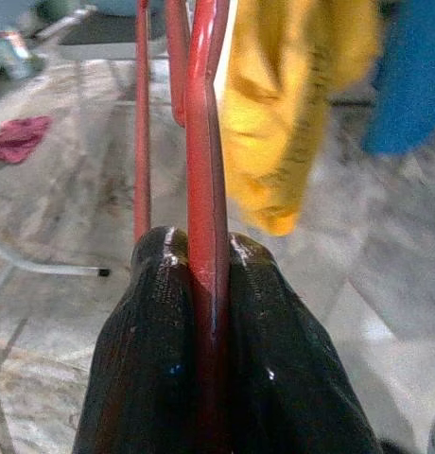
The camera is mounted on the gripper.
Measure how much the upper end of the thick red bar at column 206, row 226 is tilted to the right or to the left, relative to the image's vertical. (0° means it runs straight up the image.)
to the left by 3°
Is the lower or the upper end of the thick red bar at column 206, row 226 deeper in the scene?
the upper end
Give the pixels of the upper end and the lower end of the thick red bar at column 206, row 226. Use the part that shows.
column 195, row 0 and column 217, row 453
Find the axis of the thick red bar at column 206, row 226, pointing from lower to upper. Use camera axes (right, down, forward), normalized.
[-0.06, -0.88, 0.48]
